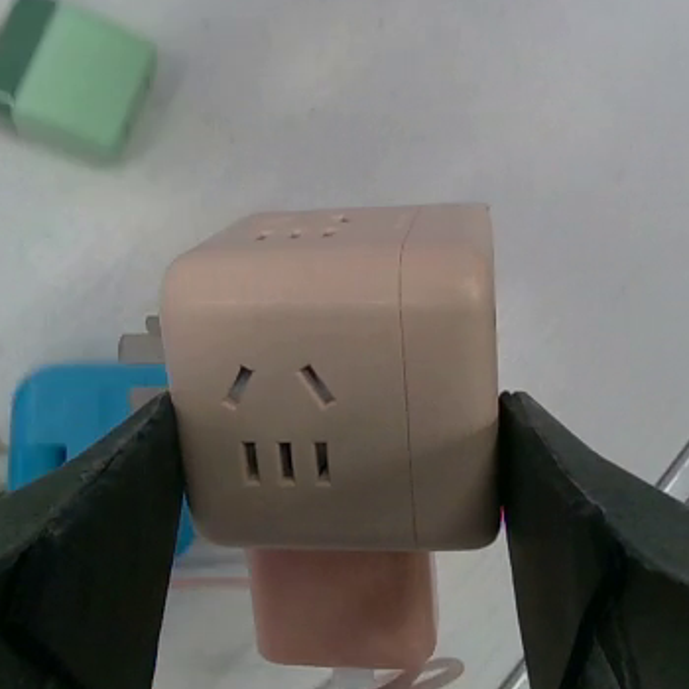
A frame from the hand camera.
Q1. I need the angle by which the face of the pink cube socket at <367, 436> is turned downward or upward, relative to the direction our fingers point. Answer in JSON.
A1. {"direction": "up", "degrees": 39}

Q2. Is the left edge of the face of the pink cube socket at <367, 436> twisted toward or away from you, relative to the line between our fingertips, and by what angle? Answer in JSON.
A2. {"direction": "away", "degrees": 7}

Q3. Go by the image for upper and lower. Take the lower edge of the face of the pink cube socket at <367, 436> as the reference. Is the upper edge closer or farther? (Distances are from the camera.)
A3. Closer

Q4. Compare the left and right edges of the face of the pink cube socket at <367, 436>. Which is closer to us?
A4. Right

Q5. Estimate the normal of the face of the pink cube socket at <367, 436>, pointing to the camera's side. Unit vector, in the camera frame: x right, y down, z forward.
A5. (-0.16, 0.24, -0.96)

